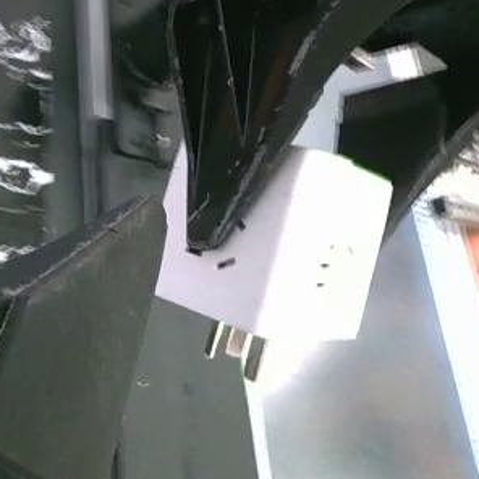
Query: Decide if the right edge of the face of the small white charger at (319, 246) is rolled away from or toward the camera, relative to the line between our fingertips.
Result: away from the camera
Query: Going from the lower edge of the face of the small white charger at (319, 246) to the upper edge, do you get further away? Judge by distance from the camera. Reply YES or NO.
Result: NO
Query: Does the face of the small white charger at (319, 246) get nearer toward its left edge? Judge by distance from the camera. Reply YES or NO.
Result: YES
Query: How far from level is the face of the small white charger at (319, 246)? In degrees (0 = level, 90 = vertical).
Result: 30°
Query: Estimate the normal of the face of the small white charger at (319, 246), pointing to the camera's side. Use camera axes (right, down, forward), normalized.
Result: [0.68, 0.22, -0.70]
